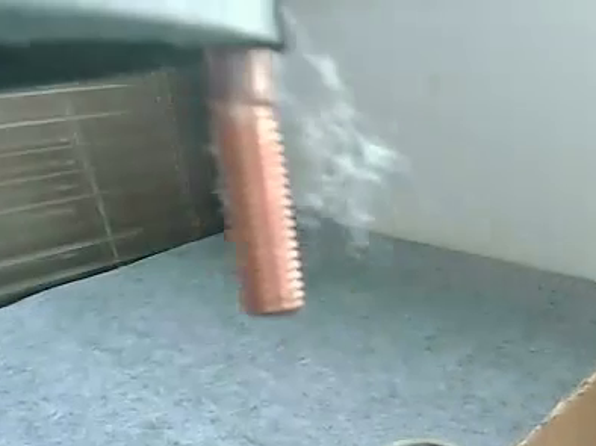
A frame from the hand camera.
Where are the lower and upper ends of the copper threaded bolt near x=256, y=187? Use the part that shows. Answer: x=273, y=312 and x=236, y=49
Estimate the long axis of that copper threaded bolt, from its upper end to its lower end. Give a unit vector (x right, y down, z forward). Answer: [0.11, 0.98, -0.18]
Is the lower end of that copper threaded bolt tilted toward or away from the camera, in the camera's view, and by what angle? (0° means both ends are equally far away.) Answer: toward by 14 degrees
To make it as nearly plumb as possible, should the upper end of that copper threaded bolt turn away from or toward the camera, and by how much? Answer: turn it toward the camera by 27 degrees
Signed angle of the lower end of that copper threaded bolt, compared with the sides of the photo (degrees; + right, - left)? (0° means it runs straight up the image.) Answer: 8
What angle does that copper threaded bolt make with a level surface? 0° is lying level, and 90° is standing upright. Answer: 63 degrees
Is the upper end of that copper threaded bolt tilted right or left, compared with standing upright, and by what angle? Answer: right by 5 degrees
